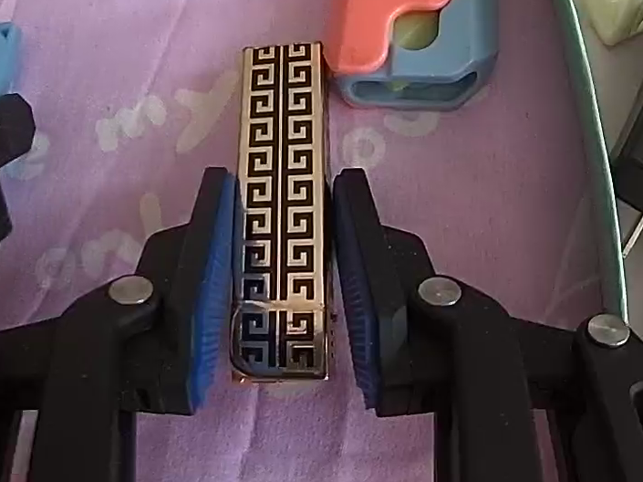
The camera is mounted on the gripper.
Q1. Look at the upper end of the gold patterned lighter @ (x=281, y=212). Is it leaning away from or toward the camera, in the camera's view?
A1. away

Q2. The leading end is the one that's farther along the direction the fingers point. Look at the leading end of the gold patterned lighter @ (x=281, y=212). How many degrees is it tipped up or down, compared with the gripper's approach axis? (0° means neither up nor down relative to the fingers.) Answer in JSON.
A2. {"direction": "up", "degrees": 35}

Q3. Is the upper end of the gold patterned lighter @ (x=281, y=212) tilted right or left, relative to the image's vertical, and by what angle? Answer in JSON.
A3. {"direction": "none", "degrees": 0}

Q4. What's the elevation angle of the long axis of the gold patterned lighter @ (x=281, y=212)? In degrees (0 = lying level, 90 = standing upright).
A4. 8 deg

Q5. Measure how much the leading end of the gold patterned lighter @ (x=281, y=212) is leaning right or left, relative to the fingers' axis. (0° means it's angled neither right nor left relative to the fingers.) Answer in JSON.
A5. {"direction": "right", "degrees": 1}

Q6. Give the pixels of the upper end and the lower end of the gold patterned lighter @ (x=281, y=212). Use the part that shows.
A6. (x=282, y=42) and (x=280, y=381)

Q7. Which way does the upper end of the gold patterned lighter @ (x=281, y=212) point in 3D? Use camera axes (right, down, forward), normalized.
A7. x=-0.03, y=-0.94, z=0.33

